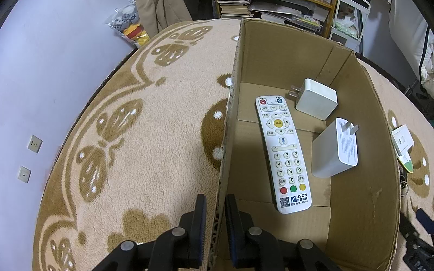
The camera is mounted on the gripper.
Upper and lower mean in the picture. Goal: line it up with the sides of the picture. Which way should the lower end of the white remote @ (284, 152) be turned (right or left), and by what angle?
turn it 12° left

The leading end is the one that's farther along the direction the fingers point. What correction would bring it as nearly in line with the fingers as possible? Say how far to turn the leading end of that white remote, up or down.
turn it 55° down

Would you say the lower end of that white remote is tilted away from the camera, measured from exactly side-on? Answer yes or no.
no

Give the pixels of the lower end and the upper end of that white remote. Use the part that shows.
(294, 213) and (268, 93)

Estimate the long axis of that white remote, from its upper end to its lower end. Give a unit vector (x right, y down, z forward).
x=0.09, y=0.89, z=-0.44

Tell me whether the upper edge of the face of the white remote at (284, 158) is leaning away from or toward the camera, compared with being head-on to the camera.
away from the camera

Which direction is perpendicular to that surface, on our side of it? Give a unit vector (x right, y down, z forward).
x=-0.09, y=-0.43, z=-0.90

